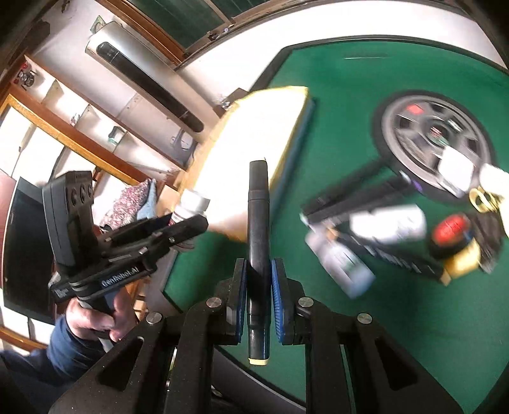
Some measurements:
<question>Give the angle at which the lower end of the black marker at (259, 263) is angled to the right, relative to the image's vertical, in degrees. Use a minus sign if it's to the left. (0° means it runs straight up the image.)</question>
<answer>0</answer>
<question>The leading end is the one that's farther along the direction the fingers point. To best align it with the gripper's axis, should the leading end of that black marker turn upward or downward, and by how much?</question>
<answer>Turn it 60 degrees downward.</answer>
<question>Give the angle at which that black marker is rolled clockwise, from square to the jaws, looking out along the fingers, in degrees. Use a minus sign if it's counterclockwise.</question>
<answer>0</answer>
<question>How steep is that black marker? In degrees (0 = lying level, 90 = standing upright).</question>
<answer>9 degrees.</answer>
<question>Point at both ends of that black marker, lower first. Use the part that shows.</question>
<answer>(258, 365) and (258, 160)</answer>
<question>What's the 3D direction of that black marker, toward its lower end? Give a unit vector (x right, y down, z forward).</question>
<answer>x=0.00, y=0.95, z=-0.30</answer>
